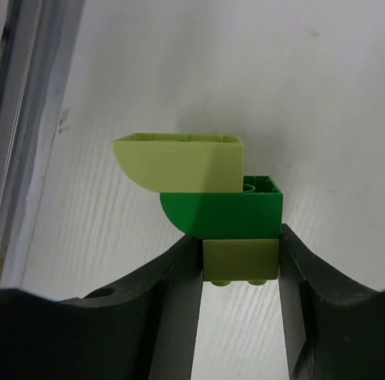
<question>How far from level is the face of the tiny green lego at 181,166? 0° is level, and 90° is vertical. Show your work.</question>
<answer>Normal (right, down, forward): [-0.10, 0.30, -0.95]
Up: [-0.11, 0.15, -0.98]
Result: 9°</answer>
